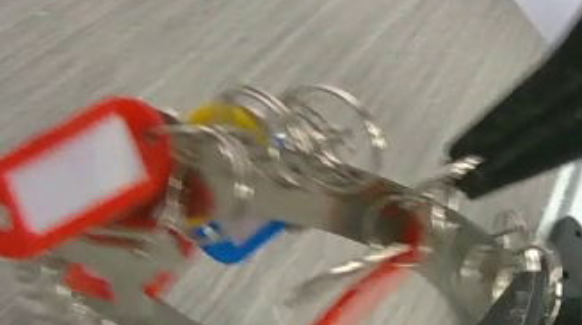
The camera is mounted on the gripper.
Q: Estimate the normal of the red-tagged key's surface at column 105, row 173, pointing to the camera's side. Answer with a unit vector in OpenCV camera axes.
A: [-0.28, -0.06, -0.96]
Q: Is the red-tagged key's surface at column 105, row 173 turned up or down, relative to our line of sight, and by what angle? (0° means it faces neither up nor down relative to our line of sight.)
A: up by 3°
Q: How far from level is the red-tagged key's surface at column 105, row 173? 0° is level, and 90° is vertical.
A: 54°
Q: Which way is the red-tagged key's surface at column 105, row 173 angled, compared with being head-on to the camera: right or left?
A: left
